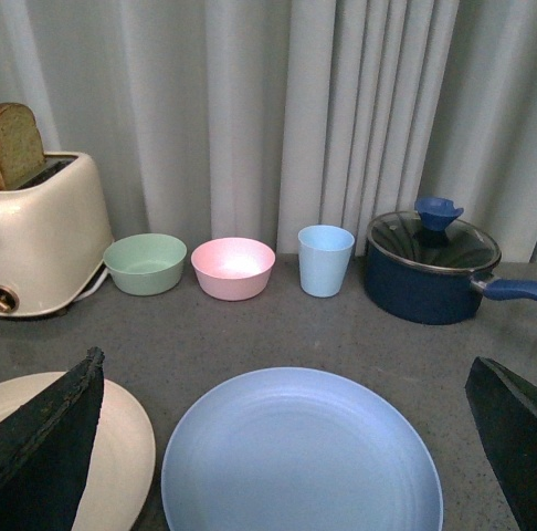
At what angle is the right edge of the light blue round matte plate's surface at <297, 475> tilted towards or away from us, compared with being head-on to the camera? away by 6 deg
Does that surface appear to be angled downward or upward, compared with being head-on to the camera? up
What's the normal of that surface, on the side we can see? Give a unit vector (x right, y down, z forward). x=0.04, y=-0.86, z=-0.51
